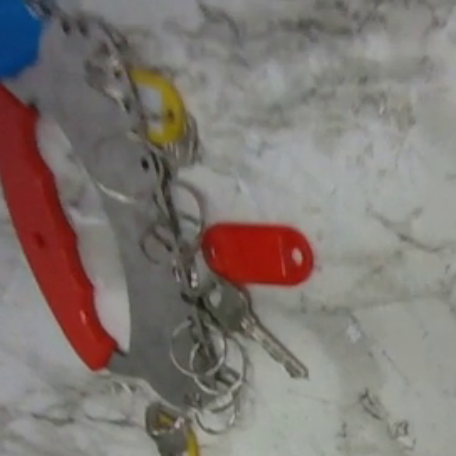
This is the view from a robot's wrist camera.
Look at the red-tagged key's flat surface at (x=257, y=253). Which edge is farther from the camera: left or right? The left edge
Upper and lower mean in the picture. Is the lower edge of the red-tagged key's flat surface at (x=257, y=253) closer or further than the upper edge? Further
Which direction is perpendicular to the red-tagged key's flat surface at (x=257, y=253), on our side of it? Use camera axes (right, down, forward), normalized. (-0.67, 0.18, -0.72)
